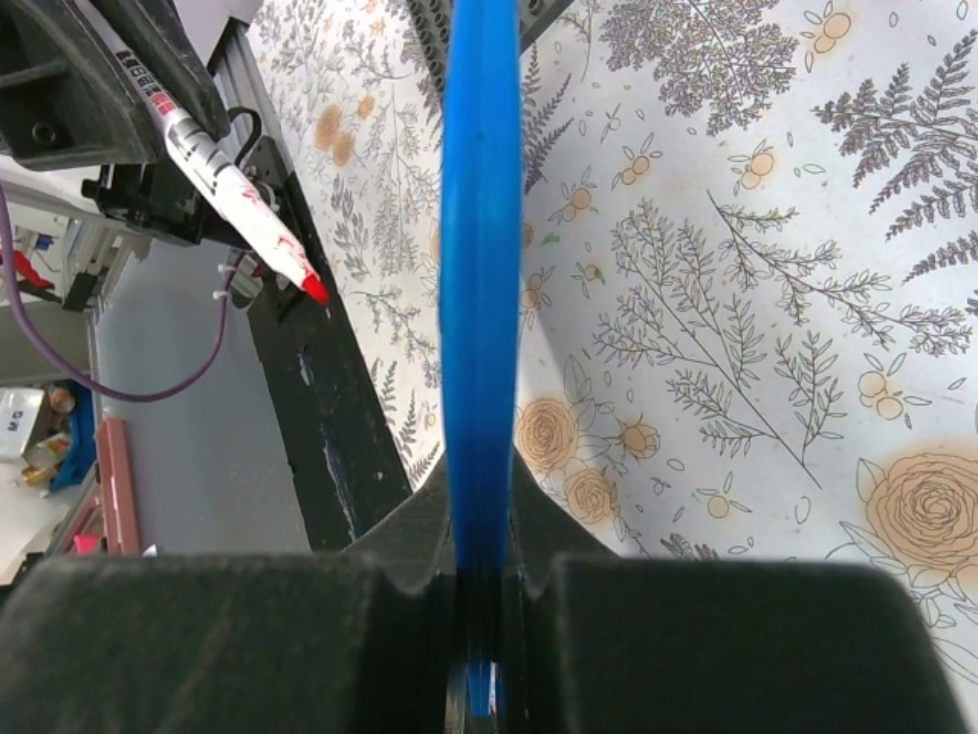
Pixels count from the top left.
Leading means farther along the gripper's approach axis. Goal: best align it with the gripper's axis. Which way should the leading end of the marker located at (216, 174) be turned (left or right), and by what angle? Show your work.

Ends: upper (77, 0); lower (322, 306)
Axis, lower to upper (right, down, forward): [-0.63, -0.71, 0.31]
Fingers: [0.01, -0.76, 0.65]
Result: Turn it right by 41 degrees.

